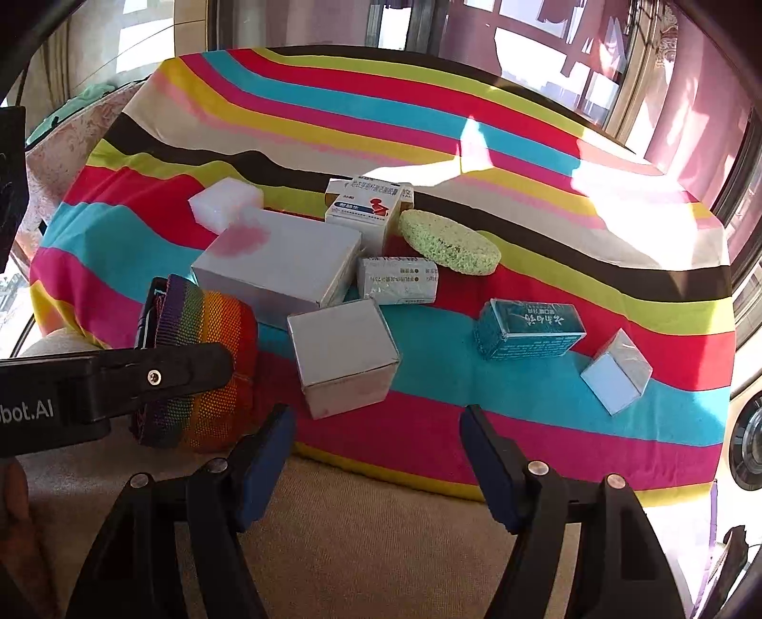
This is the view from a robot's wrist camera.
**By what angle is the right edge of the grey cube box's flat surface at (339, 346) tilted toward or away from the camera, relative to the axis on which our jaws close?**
6° away.

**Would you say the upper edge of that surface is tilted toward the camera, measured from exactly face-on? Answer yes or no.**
No.

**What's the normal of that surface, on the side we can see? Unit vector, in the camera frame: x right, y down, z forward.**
x=0.13, y=-0.61, z=-0.78

